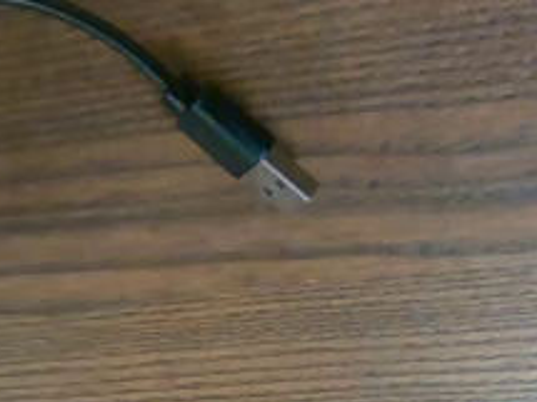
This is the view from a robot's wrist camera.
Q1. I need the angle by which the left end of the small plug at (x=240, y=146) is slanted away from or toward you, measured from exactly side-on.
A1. 7° toward

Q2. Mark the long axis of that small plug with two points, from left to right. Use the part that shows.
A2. (x=172, y=87) and (x=307, y=204)

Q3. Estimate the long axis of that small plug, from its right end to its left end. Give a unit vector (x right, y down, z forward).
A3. [-0.75, -0.63, -0.18]

